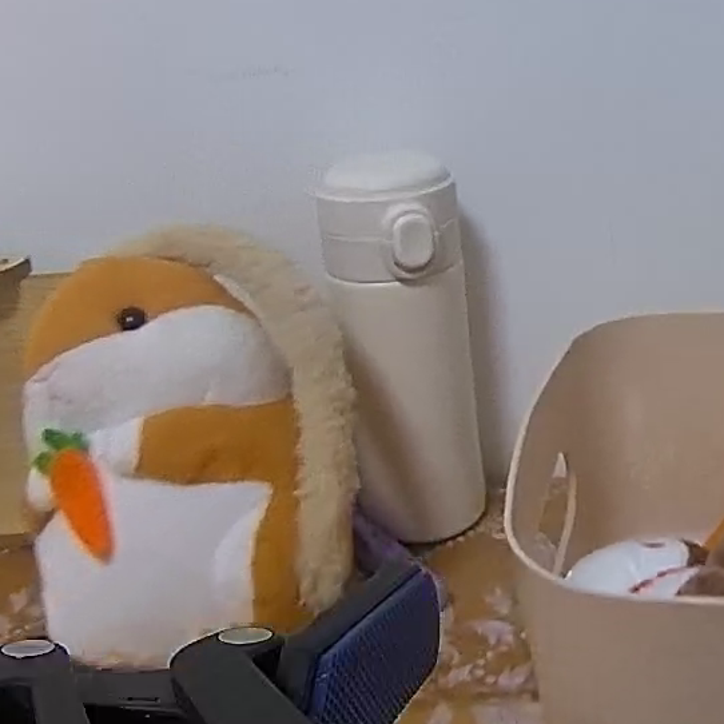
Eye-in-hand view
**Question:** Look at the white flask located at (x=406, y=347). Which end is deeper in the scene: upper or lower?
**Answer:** The lower end.

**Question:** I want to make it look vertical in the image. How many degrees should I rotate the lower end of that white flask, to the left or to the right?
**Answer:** Turn it 9° to the left.

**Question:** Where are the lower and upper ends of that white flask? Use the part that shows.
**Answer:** (x=441, y=540) and (x=380, y=153)

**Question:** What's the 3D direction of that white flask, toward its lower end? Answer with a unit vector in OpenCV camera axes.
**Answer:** (0.16, 0.90, 0.39)

